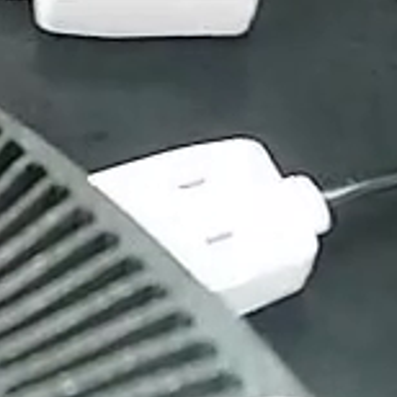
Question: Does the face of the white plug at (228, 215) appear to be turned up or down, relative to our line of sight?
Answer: Up.

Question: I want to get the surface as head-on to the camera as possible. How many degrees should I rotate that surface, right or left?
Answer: Turn it 13 degrees left.

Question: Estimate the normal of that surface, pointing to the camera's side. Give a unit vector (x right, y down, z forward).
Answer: (0.18, -0.49, -0.86)

